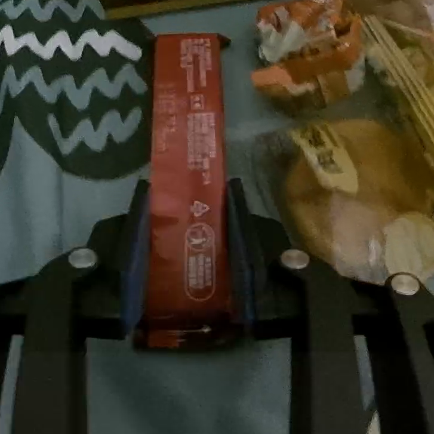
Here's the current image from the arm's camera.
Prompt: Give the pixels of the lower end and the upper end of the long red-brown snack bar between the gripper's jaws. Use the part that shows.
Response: x=191, y=348 and x=184, y=33

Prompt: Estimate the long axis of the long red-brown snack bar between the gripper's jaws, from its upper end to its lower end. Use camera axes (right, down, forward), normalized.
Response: x=0.05, y=0.96, z=-0.26

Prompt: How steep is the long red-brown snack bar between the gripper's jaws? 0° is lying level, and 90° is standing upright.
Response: 2°

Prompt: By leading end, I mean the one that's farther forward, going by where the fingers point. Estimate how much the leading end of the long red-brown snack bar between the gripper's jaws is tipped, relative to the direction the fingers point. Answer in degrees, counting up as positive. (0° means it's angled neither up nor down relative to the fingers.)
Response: 41

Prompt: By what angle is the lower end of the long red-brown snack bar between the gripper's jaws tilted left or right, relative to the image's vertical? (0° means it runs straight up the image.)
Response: right by 1°

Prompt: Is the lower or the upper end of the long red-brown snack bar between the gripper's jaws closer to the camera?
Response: lower

